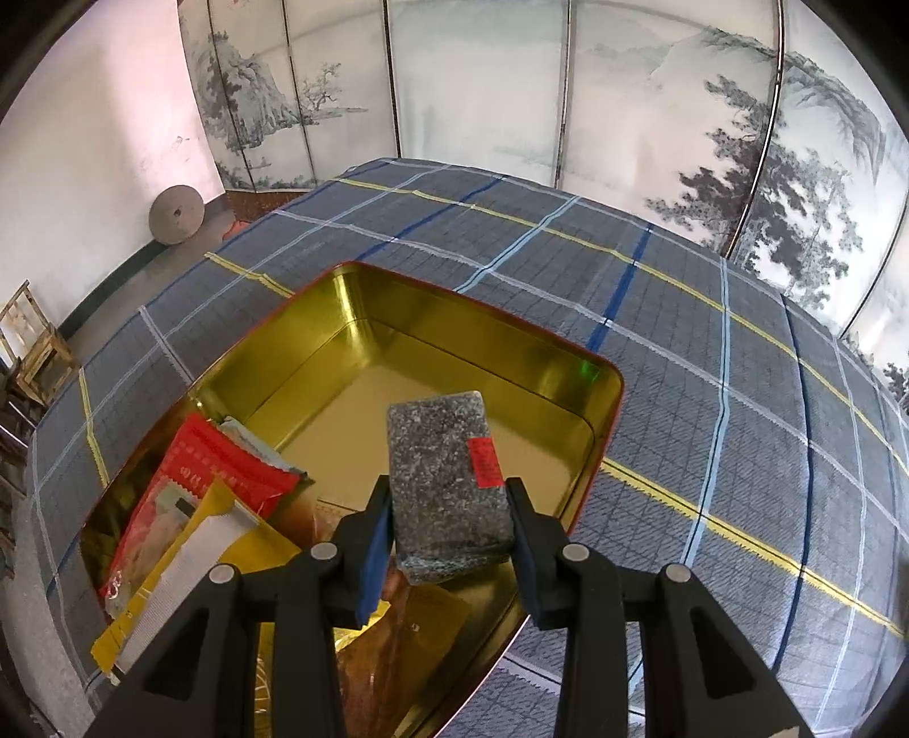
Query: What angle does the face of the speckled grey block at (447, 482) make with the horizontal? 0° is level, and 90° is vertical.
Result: 3 degrees
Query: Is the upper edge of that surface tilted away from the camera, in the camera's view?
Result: yes
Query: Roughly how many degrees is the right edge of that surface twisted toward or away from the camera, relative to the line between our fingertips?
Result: 0 degrees
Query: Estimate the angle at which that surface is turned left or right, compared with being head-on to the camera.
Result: 0 degrees
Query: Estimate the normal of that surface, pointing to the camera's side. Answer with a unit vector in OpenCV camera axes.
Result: [0.02, -0.68, -0.73]
